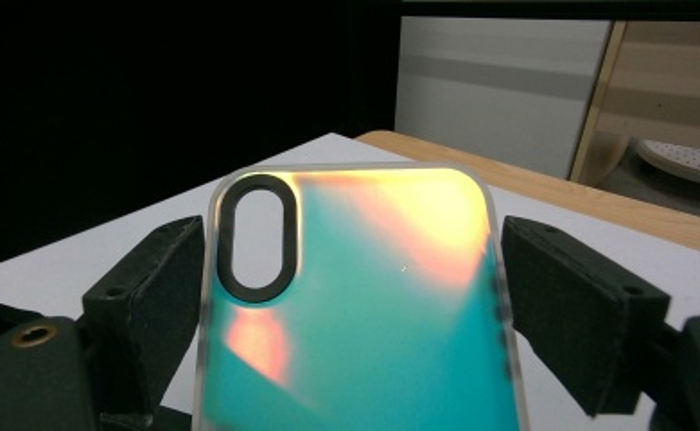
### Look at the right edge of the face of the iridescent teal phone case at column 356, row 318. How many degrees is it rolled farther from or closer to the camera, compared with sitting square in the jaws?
2° closer

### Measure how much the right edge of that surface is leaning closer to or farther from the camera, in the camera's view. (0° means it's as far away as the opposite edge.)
4° farther

